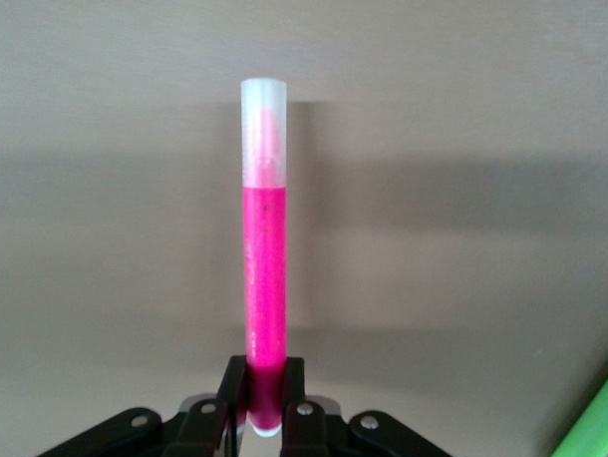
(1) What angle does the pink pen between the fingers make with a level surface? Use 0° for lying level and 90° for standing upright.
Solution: 8°.
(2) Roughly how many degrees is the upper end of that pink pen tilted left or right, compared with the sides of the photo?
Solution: Left by 1°.
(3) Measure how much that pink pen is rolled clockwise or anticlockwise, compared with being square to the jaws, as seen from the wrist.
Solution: 0°.
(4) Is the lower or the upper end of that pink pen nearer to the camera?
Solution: Upper.
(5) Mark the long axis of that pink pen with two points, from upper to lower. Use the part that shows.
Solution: (261,78) and (267,436)
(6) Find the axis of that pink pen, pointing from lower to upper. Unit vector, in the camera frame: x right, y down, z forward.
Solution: (0.00, -0.99, -0.13)
